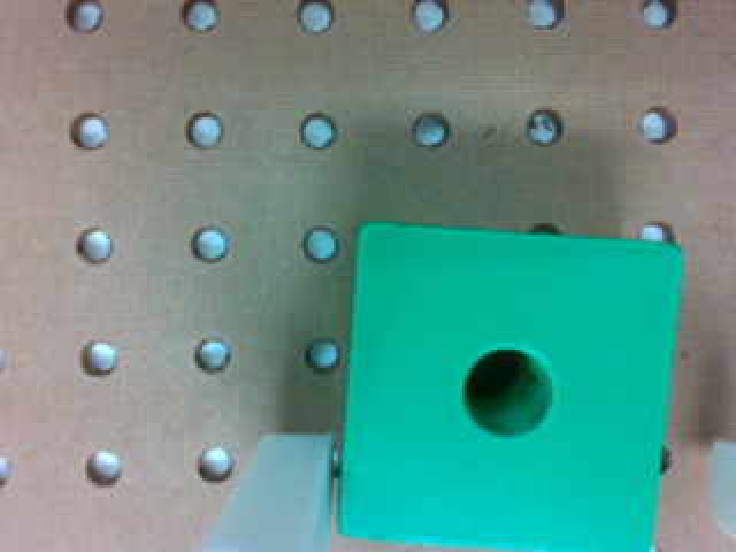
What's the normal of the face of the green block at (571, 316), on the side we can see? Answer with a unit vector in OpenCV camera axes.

[0.01, 0.08, -1.00]

